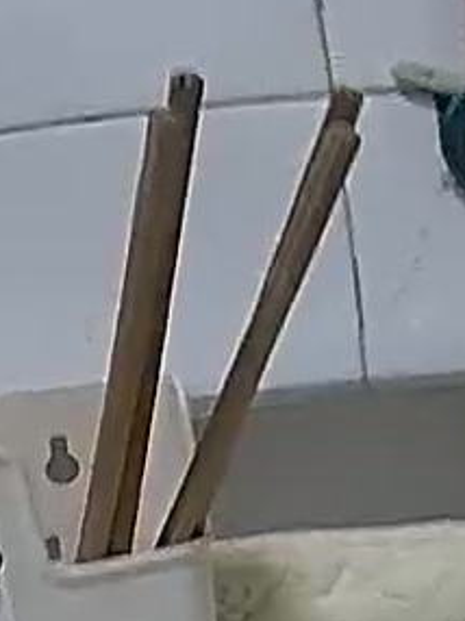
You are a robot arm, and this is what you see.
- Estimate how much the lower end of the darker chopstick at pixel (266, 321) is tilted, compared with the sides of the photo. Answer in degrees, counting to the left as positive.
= 22
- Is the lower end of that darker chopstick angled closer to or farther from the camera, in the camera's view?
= farther
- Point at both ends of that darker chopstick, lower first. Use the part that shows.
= (174, 552) and (357, 91)
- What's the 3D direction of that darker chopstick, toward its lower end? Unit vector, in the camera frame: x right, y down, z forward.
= [-0.32, 0.84, 0.45]
